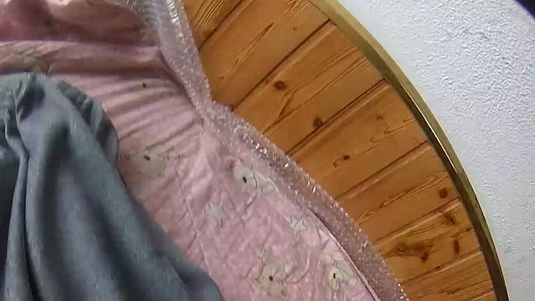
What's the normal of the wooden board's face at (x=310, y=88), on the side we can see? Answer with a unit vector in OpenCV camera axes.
[-0.24, 0.33, -0.91]

